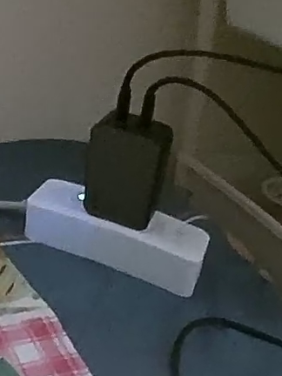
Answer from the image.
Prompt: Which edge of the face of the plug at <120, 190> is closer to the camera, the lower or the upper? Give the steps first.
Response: Normal (right, down, forward): [-0.24, 0.36, -0.90]
Result: Upper.

